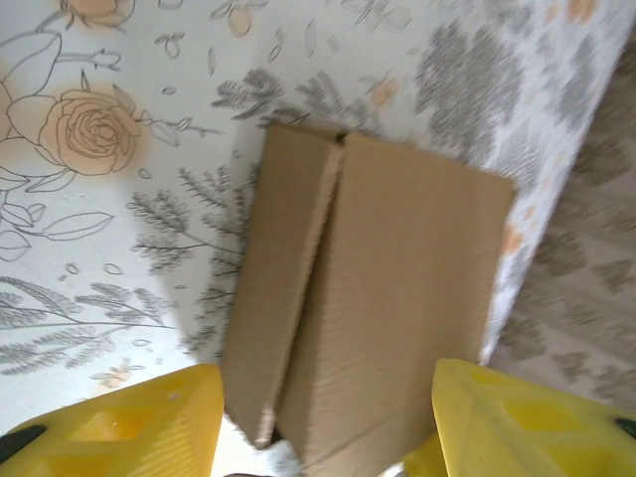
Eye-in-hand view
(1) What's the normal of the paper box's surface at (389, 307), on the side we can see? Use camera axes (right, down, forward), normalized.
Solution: (0.71, 0.19, -0.68)
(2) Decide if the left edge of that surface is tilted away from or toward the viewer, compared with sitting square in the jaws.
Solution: toward the viewer
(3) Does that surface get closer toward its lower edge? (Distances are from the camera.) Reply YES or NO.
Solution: NO
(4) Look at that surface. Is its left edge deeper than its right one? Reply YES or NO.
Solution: NO
